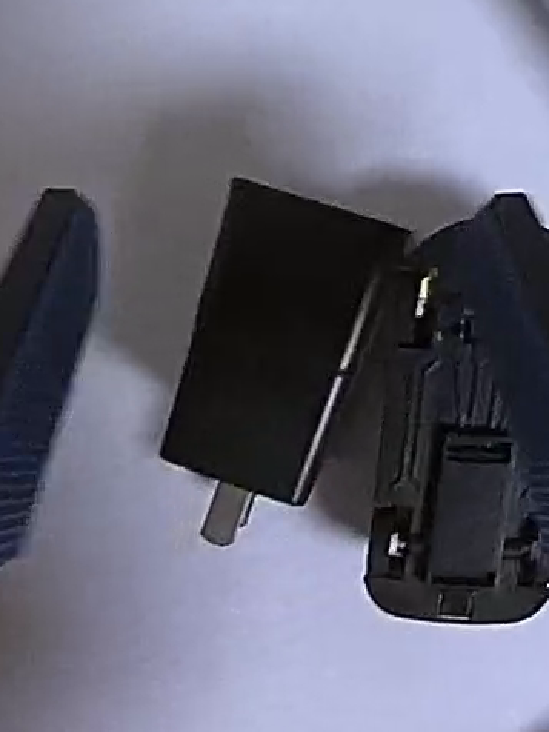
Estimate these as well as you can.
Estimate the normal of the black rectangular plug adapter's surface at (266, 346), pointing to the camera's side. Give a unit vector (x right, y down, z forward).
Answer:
x=-0.19, y=0.15, z=-0.97
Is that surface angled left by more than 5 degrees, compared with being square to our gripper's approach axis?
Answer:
yes
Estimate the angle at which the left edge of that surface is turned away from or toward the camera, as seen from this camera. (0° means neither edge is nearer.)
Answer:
12 degrees away from the camera
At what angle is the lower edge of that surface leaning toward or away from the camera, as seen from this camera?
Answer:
8 degrees away from the camera
